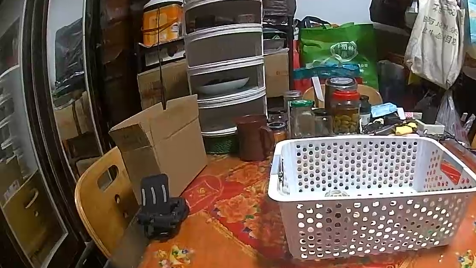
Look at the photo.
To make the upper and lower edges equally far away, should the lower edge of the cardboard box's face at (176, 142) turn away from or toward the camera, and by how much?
Turn it 5° away from the camera
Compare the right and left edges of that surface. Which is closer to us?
The left edge
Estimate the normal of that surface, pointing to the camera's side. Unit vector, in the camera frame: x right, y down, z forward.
[0.93, -0.03, -0.37]
